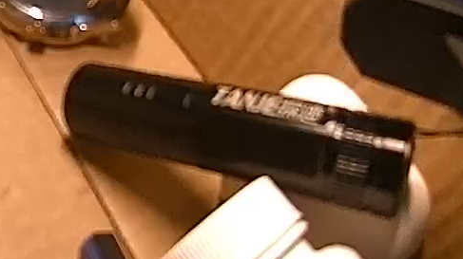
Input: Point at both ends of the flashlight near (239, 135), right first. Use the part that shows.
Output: (412, 174) and (63, 97)
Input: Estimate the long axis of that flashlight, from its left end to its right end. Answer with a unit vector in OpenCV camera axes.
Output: [0.91, 0.19, -0.37]
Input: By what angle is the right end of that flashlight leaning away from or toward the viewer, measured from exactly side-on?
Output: Toward by 23°
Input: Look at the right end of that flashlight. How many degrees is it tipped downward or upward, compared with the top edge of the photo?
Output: Down by 13°
